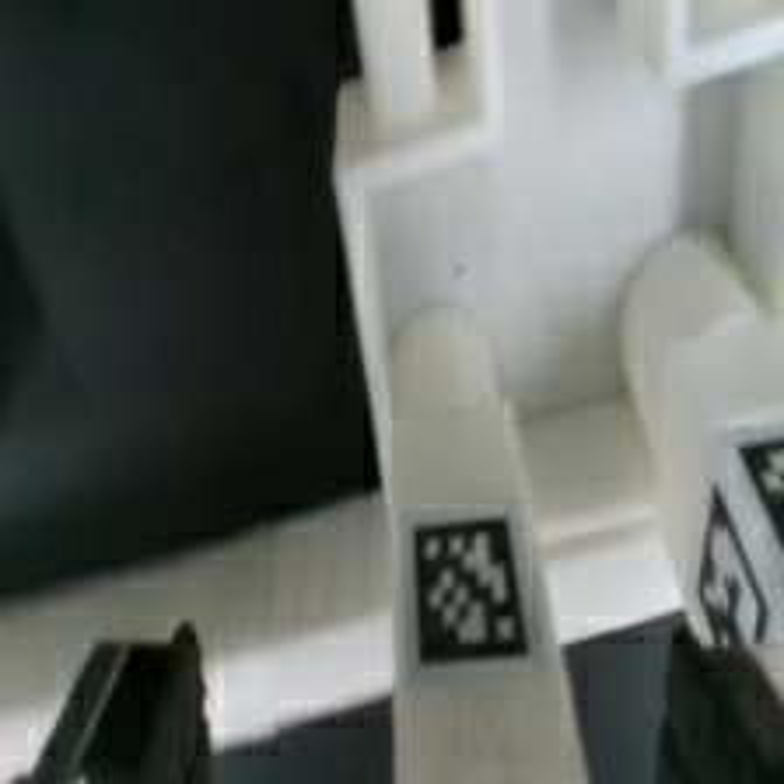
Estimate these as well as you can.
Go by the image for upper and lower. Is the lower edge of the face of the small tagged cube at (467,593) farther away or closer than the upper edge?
closer
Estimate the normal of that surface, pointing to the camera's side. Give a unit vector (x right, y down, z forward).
(-0.11, -0.80, -0.59)
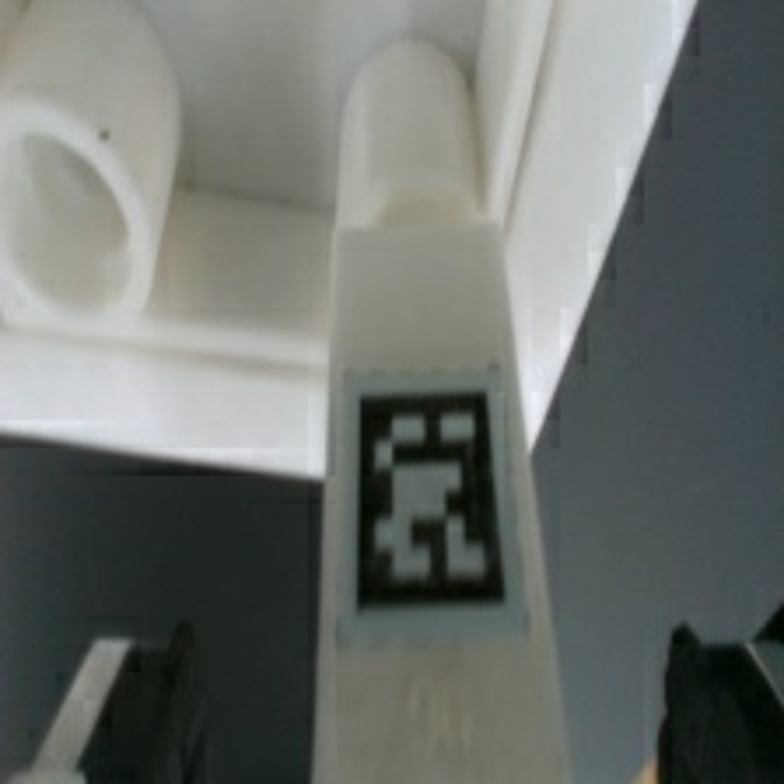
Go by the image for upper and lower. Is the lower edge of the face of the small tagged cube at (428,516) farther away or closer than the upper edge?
closer
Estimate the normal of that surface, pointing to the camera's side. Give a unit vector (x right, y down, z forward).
(0.00, -0.60, -0.80)
